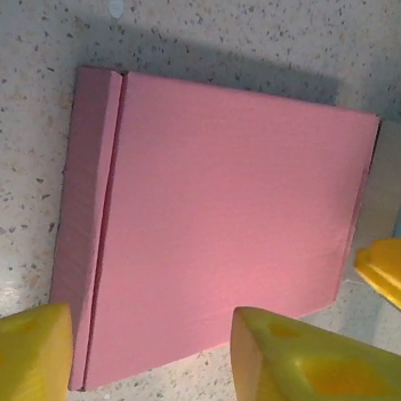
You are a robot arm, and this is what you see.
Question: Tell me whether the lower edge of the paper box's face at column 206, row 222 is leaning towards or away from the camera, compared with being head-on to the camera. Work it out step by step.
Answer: Normal (right, down, forward): (0.68, 0.28, -0.68)
Result: Away from the camera

